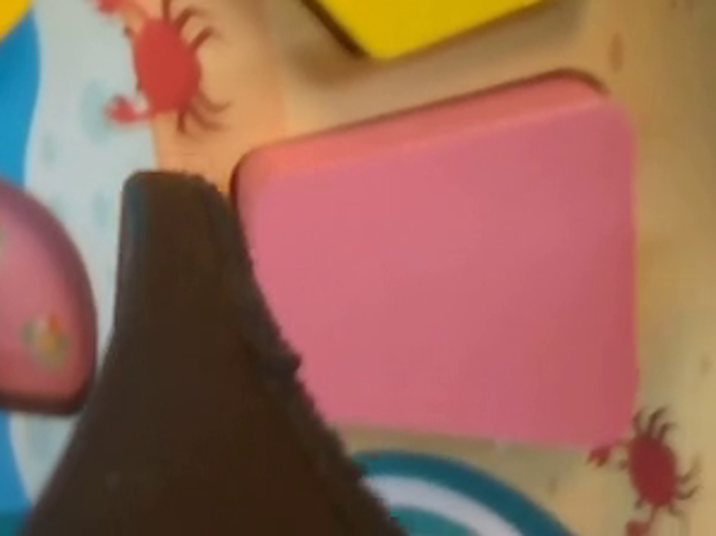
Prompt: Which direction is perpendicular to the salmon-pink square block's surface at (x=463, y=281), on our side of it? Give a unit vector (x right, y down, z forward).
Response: (0.17, 0.36, -0.92)

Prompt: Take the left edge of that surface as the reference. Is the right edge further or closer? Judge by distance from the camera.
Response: Further.

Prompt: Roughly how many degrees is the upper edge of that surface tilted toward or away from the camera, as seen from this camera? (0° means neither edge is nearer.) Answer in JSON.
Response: {"direction": "toward", "degrees": 22}

